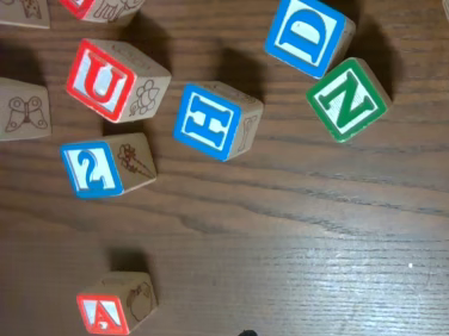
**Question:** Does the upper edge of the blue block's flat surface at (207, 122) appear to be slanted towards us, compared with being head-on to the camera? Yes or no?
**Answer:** yes

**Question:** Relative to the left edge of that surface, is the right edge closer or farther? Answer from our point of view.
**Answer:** closer

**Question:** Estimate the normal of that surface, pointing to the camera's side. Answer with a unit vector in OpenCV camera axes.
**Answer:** (-0.45, 0.24, -0.86)

